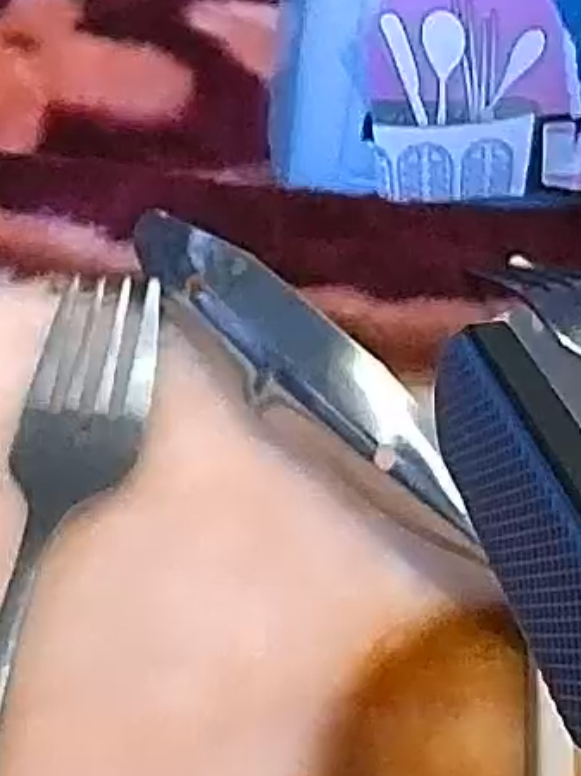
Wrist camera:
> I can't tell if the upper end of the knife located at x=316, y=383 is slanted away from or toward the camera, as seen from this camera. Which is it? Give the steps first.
Ends: upper x=149, y=210; lower x=482, y=553
Axis, lower to upper (right, down, forward): (-0.64, -0.68, 0.37)
Result: Away.
